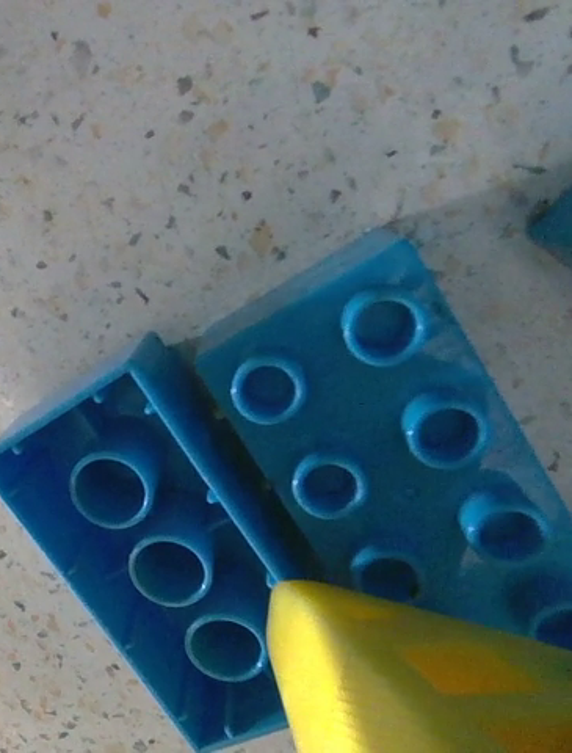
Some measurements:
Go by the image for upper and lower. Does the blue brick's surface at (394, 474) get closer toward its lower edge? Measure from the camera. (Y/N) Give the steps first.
Normal (right, down, forward): x=0.09, y=0.25, z=-0.96
Result: N
